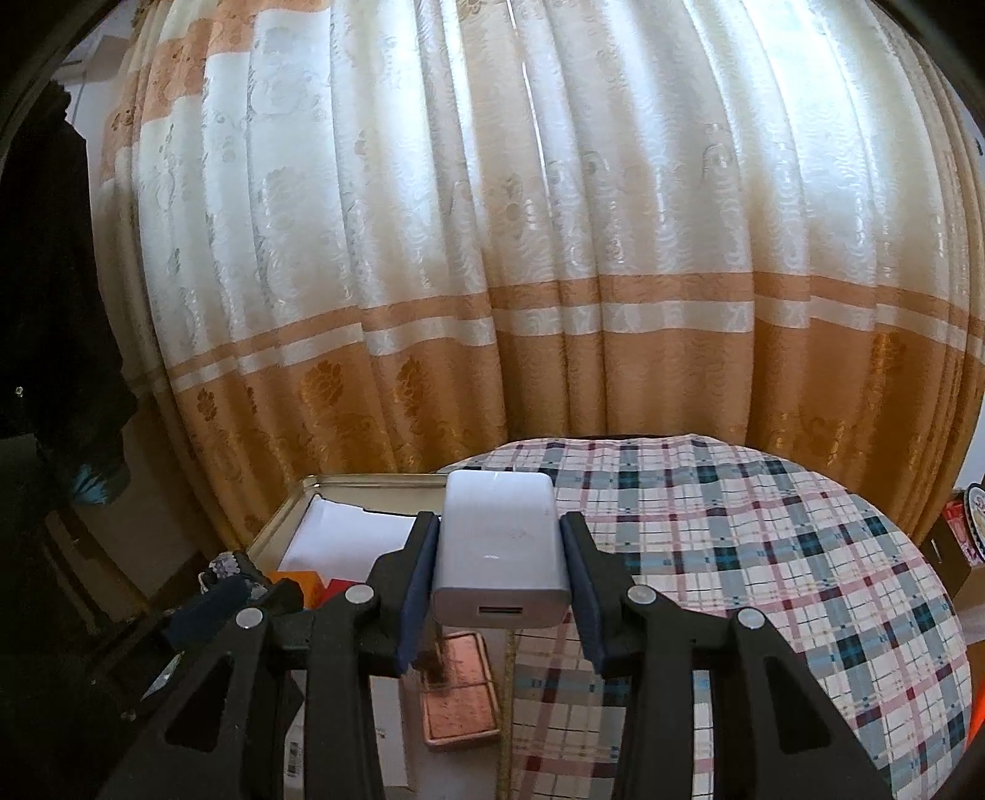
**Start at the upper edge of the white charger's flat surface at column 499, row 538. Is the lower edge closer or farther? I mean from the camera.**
Closer

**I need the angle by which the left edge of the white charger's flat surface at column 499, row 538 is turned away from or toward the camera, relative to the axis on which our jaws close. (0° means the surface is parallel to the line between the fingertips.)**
Toward by 2 deg

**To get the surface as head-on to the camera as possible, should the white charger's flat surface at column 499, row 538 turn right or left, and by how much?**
Turn it left by 4 deg

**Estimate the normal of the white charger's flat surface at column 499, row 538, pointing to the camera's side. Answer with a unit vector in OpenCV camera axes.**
x=0.04, y=-0.87, z=-0.49

